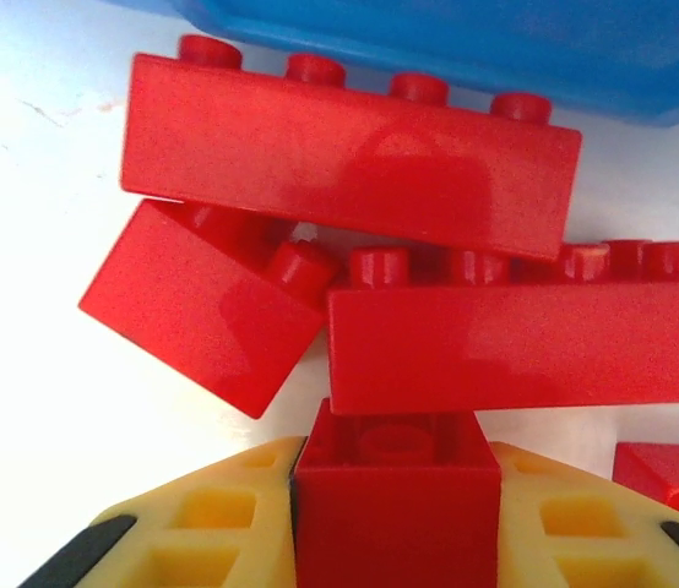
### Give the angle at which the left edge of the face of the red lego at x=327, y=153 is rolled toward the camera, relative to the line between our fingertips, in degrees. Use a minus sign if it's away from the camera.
2

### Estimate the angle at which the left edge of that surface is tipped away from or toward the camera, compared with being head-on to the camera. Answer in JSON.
{"direction": "away", "degrees": 6}

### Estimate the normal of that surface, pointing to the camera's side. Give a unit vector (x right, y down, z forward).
[-0.08, 0.06, -0.99]

